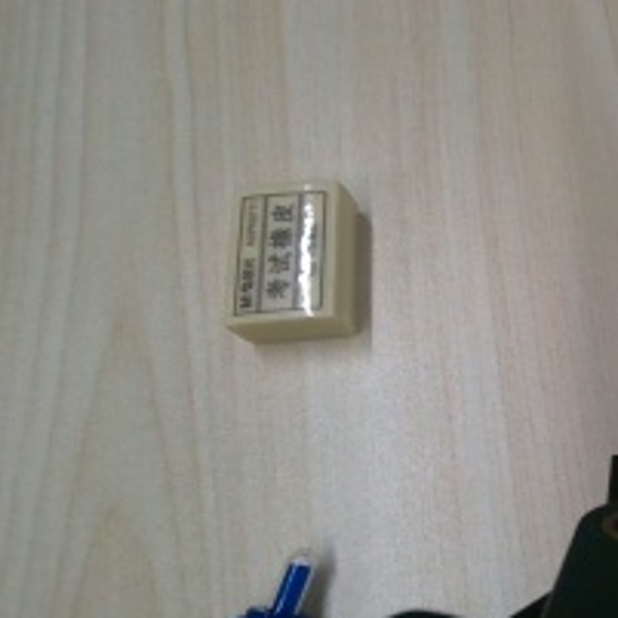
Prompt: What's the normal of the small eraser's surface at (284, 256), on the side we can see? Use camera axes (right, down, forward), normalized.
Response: x=-0.37, y=-0.35, z=-0.86

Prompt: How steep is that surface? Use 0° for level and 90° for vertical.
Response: 1°

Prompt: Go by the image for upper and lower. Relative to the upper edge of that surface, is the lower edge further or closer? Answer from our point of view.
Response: Closer

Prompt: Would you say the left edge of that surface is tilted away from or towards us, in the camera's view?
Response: Away

